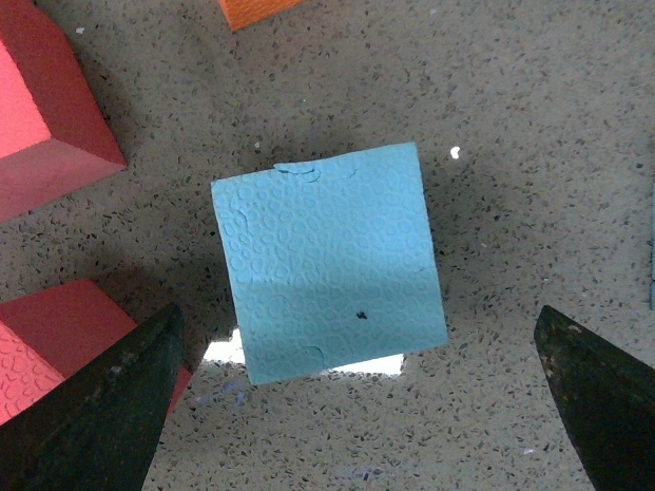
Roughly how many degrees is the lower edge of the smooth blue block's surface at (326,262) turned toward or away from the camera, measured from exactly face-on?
3 degrees away

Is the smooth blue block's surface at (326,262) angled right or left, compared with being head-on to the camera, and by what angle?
6 degrees right

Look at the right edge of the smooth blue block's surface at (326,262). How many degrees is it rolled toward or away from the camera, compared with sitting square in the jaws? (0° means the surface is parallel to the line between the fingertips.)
4 degrees away

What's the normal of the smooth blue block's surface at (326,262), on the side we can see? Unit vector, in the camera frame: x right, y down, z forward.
[0.11, 0.02, -0.99]

